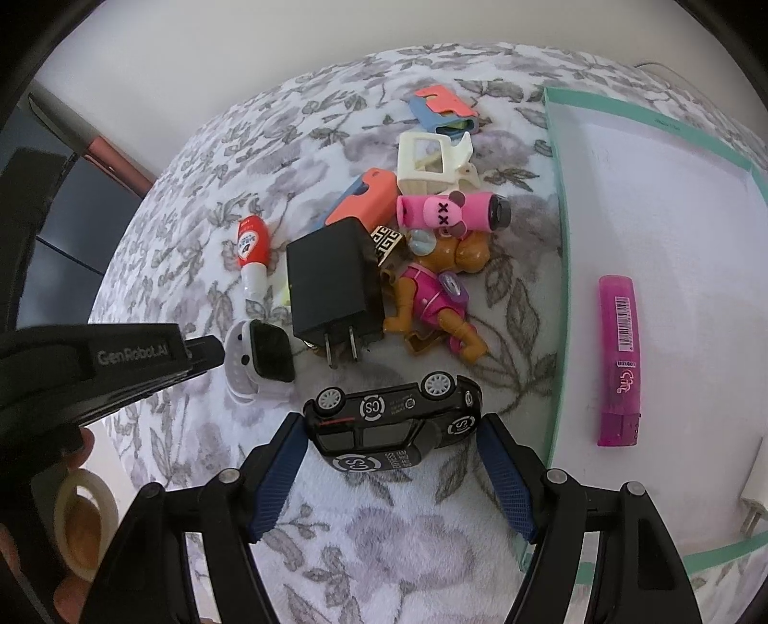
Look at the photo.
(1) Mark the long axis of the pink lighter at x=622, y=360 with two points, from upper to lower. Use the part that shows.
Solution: x=613, y=274 and x=618, y=446
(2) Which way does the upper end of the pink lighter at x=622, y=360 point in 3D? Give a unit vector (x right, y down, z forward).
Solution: (0.16, -0.93, 0.33)
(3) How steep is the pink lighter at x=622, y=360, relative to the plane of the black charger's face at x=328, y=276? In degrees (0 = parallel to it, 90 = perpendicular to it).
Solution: 3°.
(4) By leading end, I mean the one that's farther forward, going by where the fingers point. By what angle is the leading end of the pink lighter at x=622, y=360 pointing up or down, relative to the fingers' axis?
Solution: 61° up.
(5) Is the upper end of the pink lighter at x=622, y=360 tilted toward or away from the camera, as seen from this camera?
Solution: Away.
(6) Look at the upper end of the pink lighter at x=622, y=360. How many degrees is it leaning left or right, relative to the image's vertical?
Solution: 1° left.
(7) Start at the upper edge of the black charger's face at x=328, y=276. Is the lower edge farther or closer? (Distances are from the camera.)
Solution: Closer.
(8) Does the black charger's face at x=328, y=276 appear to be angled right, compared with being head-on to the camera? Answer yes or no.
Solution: No.
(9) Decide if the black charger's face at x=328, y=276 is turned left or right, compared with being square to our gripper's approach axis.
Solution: Left.
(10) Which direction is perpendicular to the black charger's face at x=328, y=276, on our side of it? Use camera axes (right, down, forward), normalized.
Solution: (-0.35, -0.31, -0.88)
